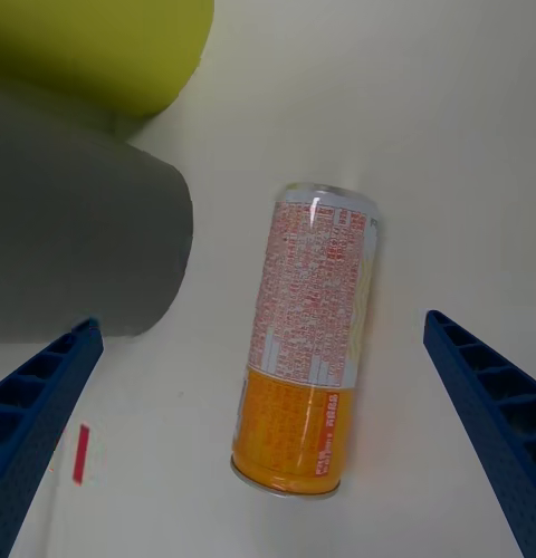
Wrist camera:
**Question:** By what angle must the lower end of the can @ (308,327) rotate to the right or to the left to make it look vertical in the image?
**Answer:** turn it 10° right

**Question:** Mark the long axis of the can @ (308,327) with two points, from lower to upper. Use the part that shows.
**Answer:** (280,493) and (332,186)

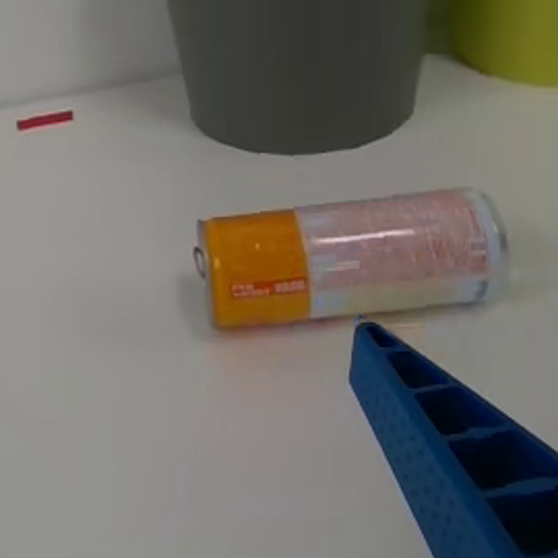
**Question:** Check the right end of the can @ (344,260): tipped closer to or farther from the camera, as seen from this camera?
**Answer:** farther

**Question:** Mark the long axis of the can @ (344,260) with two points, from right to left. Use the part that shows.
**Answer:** (507,239) and (197,280)

